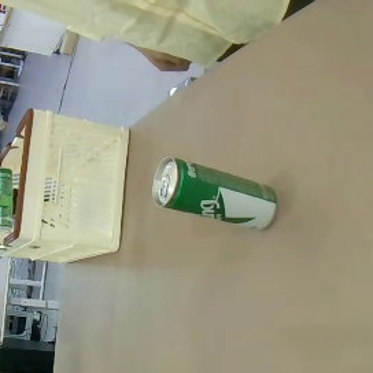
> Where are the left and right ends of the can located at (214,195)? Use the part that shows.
(154,178) and (275,213)
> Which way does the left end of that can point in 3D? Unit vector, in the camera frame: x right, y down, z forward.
(-0.87, -0.24, -0.44)
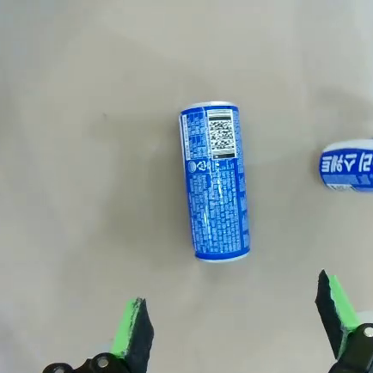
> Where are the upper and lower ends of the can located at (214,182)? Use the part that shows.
(203,102) and (225,261)
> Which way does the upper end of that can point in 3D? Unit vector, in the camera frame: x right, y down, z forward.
(-0.15, -0.99, -0.08)
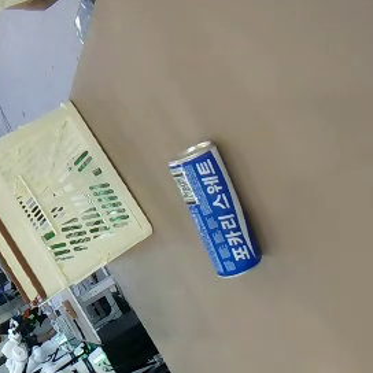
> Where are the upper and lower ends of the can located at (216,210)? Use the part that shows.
(189,148) and (241,274)
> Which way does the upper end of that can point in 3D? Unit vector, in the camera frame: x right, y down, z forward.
(-0.39, -0.90, -0.19)
